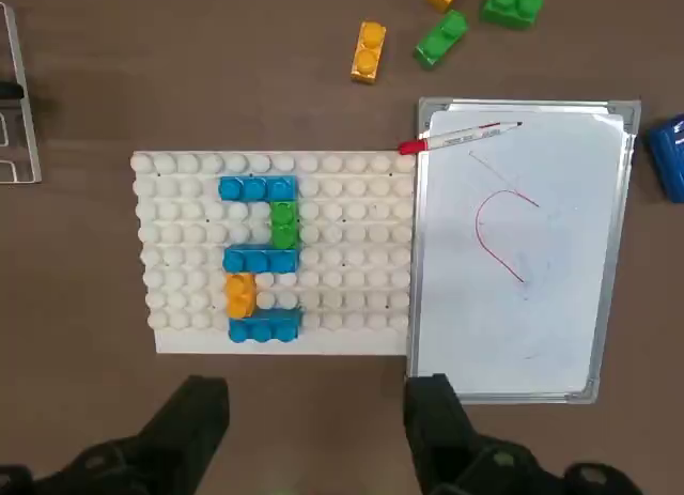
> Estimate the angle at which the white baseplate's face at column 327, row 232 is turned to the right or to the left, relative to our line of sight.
3° to the left
